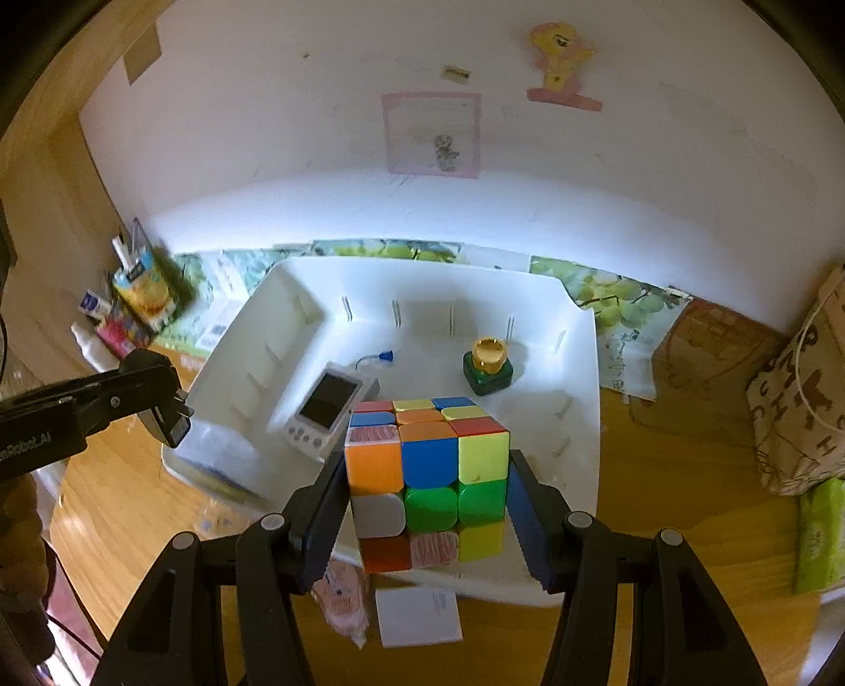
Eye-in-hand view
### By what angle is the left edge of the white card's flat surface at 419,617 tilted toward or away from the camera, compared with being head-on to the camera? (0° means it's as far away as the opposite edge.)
away by 7°

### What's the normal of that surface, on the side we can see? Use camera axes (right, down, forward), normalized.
[-0.11, -0.63, -0.77]

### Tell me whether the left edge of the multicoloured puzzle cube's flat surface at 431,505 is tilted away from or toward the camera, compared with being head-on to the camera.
toward

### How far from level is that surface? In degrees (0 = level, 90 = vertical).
42°

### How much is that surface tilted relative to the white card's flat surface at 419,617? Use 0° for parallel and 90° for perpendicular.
42°

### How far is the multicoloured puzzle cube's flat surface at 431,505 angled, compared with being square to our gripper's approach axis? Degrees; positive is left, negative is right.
-8

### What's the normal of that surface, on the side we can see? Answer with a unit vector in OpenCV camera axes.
[0.12, 0.01, -0.99]

